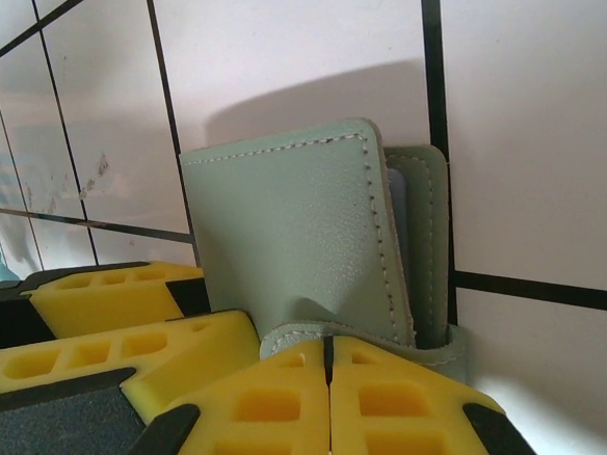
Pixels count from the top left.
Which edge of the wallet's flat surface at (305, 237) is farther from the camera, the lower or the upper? the lower edge
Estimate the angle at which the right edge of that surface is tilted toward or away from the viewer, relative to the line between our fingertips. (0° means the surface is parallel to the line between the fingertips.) toward the viewer by 41°
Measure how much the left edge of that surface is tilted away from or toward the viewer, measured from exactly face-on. away from the viewer by 45°
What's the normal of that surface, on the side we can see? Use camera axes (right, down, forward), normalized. x=-0.69, y=0.24, z=-0.68
